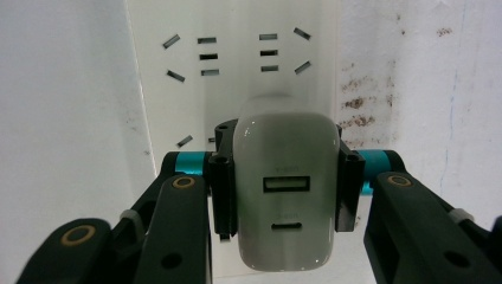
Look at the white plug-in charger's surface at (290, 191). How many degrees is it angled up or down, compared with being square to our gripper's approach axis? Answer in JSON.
{"direction": "up", "degrees": 5}

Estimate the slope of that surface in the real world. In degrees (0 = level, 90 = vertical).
4°.

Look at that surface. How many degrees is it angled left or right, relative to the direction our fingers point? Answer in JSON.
{"direction": "right", "degrees": 2}

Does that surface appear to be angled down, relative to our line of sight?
Yes.

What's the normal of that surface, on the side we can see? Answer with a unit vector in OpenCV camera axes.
(0.03, 0.21, -0.98)

